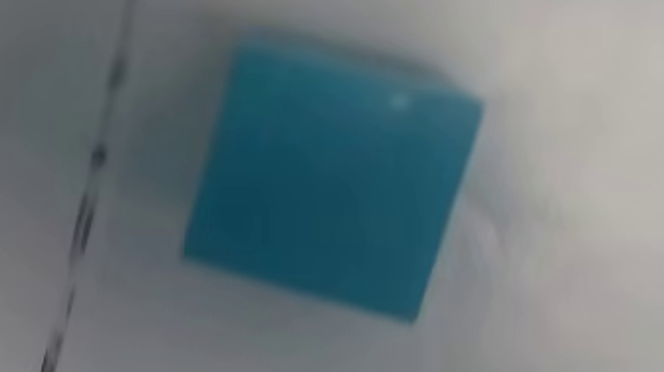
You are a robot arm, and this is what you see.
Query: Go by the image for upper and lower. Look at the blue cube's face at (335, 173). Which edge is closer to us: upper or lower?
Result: The upper edge
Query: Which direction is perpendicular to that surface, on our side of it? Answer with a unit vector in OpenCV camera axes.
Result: [0.03, 0.30, -0.95]
